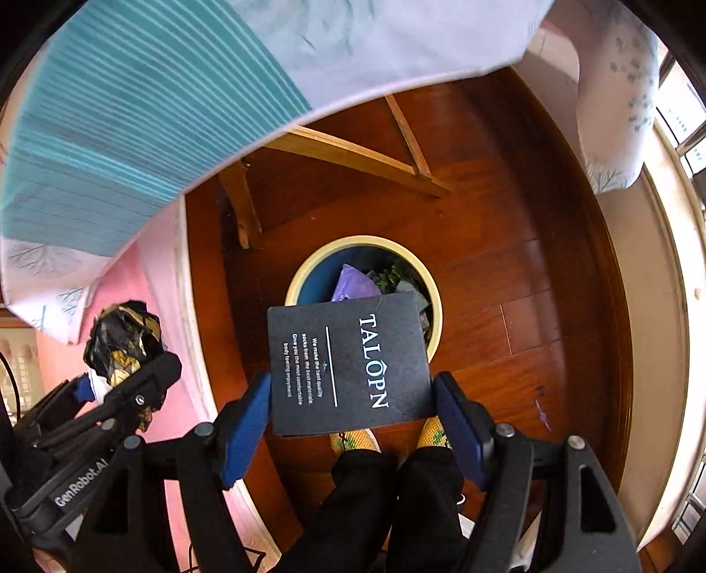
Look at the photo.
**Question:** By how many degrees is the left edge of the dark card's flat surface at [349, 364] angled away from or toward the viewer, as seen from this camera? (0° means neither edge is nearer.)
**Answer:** Away from the viewer by 1°.

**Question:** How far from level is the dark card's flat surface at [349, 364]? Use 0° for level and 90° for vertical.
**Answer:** 26°.

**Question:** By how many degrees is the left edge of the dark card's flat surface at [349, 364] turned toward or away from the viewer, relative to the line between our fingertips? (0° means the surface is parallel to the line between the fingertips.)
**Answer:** 0°.

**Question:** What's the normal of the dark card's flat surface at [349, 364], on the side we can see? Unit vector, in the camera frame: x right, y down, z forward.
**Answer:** (0.00, -0.39, -0.92)

